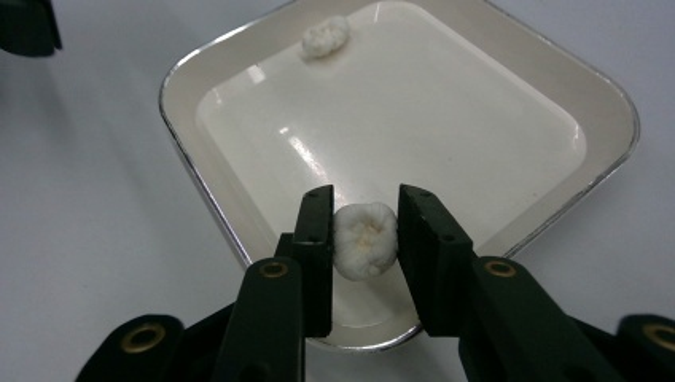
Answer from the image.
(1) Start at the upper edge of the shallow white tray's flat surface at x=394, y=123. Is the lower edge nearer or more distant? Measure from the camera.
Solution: nearer
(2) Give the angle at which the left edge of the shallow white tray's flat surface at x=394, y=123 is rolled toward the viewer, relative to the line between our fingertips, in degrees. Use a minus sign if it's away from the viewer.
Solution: -5
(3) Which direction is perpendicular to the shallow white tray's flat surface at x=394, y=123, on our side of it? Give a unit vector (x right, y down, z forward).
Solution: (-0.08, -0.47, -0.88)
